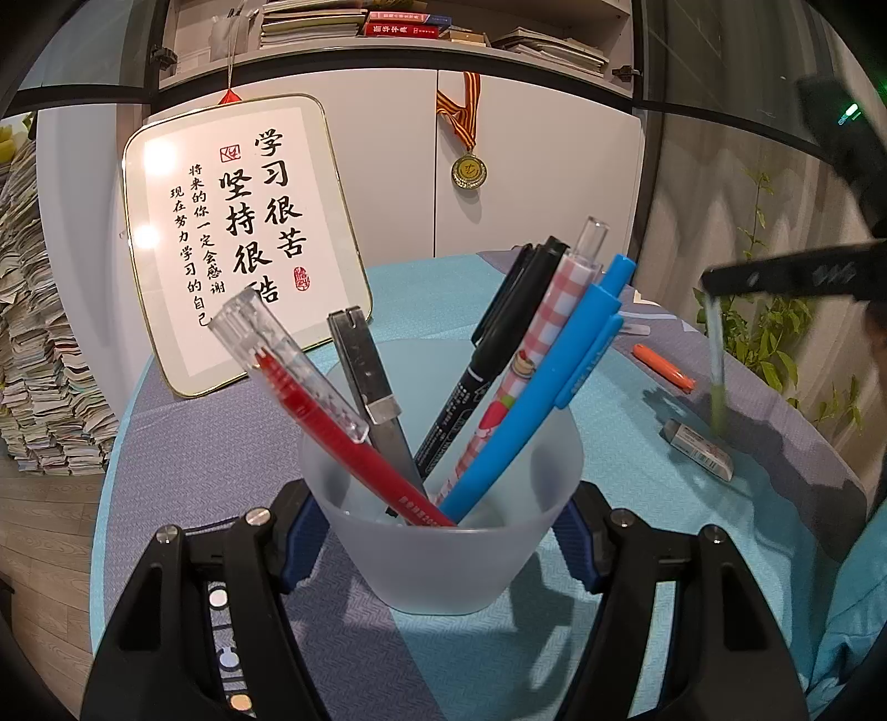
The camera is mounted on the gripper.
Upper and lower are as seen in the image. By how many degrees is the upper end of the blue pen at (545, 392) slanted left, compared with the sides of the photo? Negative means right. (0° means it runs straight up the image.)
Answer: -35
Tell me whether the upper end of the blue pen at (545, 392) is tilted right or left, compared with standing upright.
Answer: right
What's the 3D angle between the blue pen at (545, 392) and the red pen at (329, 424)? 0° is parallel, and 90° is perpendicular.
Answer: 52°
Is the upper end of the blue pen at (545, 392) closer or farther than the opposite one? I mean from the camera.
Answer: closer
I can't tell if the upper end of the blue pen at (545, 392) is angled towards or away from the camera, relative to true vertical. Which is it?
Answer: away
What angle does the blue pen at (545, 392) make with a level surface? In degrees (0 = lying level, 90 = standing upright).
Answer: 66°
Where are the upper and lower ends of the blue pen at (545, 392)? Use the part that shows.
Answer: (630, 259) and (447, 516)
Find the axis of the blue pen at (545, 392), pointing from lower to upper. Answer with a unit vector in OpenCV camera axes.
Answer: [0.42, -0.79, -0.45]
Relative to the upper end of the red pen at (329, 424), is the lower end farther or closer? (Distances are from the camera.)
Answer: farther
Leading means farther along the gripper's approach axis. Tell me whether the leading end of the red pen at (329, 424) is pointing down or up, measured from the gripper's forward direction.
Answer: down
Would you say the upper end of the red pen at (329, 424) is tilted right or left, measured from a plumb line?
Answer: left
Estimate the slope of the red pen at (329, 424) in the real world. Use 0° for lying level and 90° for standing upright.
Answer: 60°
